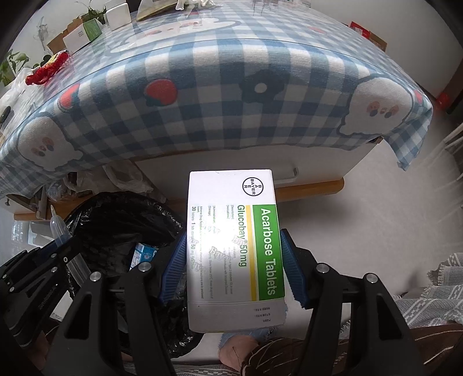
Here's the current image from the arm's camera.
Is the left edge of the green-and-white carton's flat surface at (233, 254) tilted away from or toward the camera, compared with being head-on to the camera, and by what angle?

0°

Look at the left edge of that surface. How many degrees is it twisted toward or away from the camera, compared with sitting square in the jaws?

toward by 1°

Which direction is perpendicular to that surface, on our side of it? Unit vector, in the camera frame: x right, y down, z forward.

(0.00, -0.44, -0.90)

